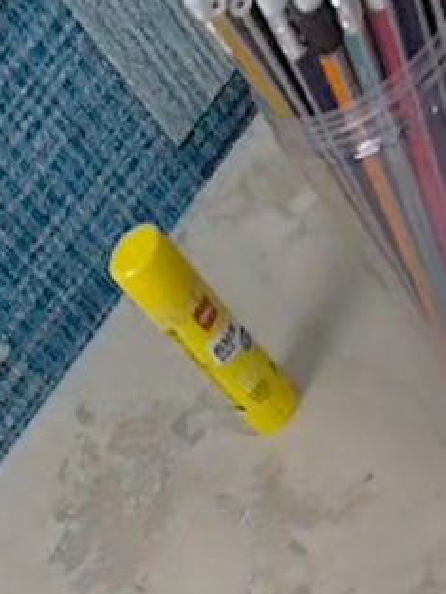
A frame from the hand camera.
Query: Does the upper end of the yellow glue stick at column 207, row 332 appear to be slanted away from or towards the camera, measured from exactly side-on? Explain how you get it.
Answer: Ends: upper column 123, row 237; lower column 286, row 422
Axis, lower to upper (right, down, forward): [-0.59, -0.61, -0.53]
Result: towards the camera
